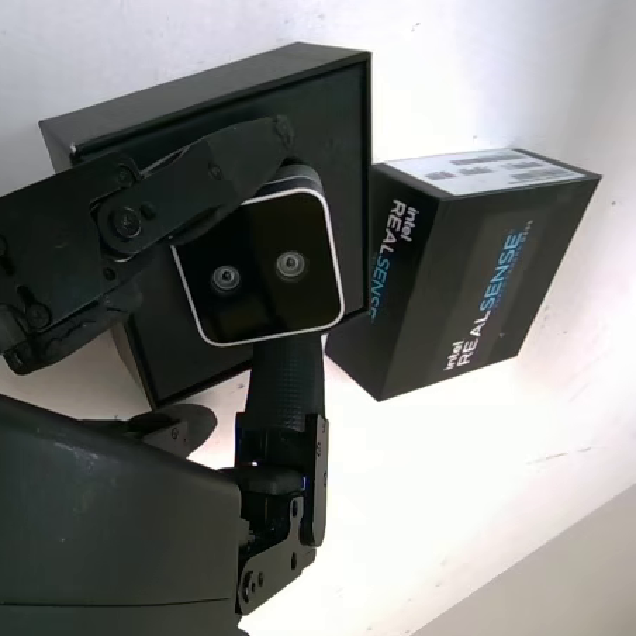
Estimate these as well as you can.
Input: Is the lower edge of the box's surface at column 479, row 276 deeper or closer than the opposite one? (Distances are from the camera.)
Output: Deeper.
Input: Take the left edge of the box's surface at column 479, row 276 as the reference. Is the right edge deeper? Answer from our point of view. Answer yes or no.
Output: Yes.
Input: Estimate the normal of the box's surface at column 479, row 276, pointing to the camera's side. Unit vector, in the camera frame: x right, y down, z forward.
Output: [0.56, 0.51, -0.65]
